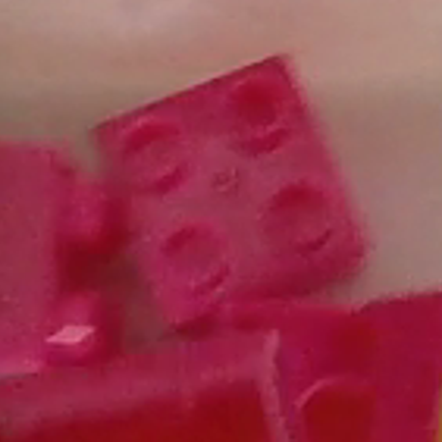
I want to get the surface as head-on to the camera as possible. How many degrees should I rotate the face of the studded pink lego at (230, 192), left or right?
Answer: turn it 1 degree right
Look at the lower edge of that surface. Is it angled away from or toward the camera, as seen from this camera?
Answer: toward the camera
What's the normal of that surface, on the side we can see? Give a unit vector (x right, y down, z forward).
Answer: (-0.02, -0.16, -0.99)
